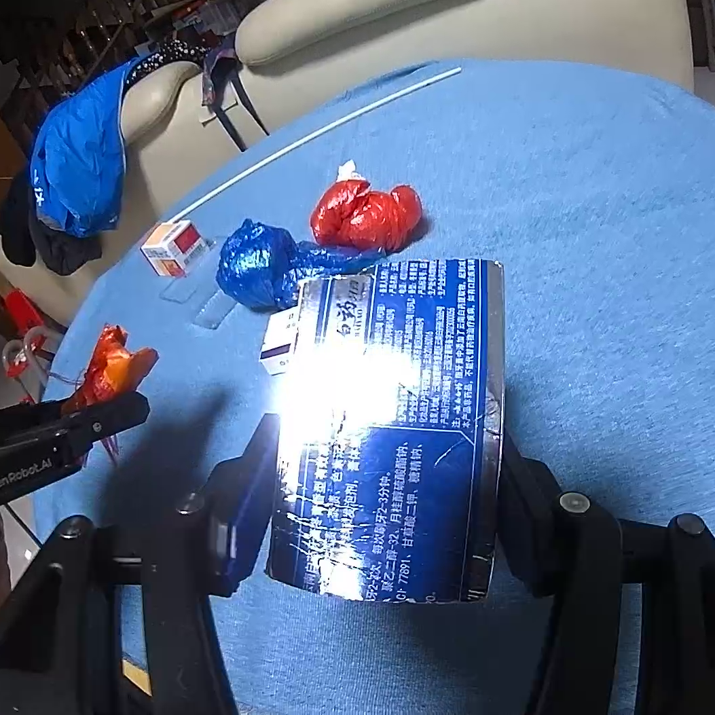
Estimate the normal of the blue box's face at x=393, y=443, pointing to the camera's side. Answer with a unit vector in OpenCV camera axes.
[-0.15, -0.24, -0.96]

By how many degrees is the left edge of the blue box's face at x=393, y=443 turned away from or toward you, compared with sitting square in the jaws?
Away from me by 7 degrees.

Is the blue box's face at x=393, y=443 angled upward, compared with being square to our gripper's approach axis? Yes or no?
Yes.

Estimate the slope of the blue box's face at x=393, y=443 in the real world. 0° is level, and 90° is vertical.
28 degrees.

